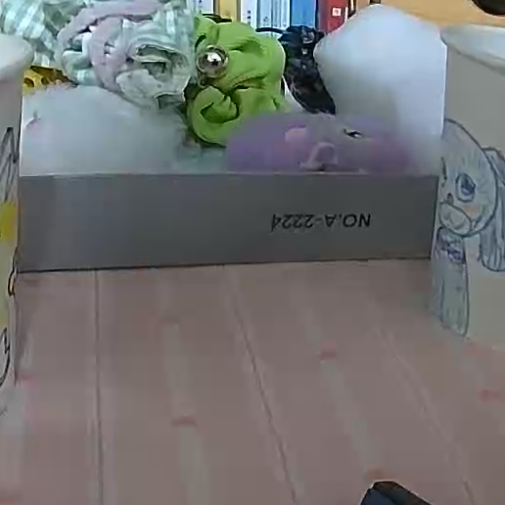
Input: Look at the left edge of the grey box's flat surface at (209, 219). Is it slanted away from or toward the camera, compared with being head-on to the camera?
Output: Toward
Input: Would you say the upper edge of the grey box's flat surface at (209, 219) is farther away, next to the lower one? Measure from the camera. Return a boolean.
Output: False
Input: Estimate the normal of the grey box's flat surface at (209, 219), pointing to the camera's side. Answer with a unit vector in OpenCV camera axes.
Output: x=0.22, y=0.48, z=-0.85
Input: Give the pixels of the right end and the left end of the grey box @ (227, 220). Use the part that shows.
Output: (436, 220) and (18, 225)
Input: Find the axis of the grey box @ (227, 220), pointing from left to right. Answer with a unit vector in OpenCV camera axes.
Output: x=0.97, y=-0.02, z=0.24
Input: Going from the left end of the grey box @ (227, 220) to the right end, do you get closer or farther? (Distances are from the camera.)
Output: Farther
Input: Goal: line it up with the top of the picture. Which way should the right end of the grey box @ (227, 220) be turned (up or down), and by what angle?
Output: Turn it 1 degree down
